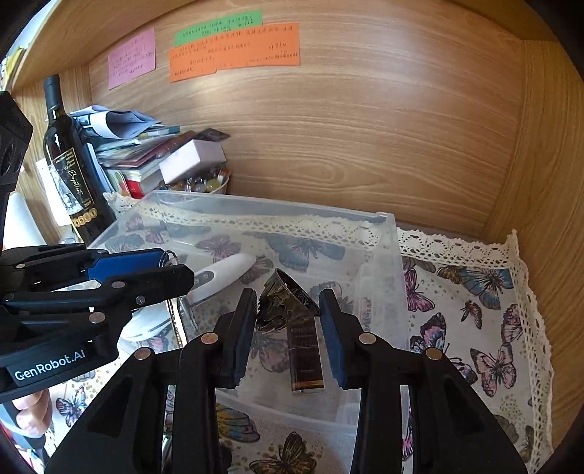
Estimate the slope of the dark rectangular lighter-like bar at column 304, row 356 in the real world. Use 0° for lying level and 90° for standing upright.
1°
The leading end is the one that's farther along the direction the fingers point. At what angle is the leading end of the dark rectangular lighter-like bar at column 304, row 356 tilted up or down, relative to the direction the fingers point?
up by 26°
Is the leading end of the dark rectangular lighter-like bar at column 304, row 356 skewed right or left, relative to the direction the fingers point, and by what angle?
left by 5°
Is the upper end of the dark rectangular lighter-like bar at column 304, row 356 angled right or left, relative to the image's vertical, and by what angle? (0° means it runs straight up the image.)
left by 8°
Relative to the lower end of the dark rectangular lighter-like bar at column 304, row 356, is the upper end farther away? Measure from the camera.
yes
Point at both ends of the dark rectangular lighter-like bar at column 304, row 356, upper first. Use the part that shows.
column 299, row 320 and column 309, row 391
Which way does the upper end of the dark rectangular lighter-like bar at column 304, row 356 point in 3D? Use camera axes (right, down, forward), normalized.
(-0.10, -0.64, 0.76)
